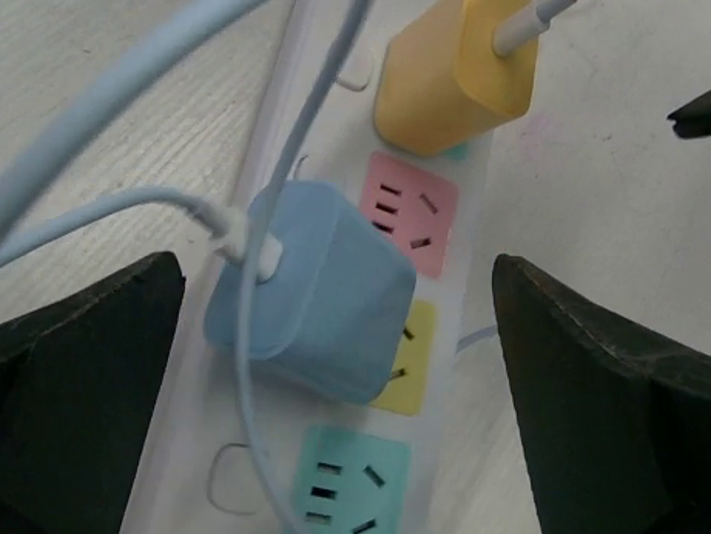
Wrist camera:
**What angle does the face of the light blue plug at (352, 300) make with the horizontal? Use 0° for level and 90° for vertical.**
20°

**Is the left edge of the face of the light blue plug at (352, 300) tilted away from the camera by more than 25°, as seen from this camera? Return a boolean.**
False

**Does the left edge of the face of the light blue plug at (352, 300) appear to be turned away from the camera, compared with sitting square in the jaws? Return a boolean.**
False

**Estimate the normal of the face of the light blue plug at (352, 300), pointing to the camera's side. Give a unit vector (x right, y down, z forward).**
x=0.68, y=0.06, z=-0.73

